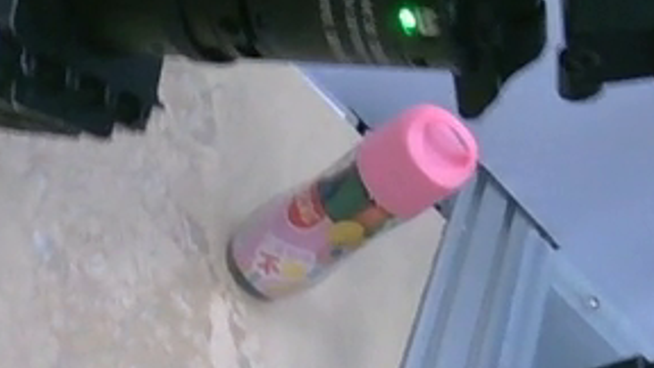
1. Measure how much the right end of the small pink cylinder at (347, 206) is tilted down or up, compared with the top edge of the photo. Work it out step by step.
Ends: right (468, 127); left (235, 278)
Result: 33 deg up
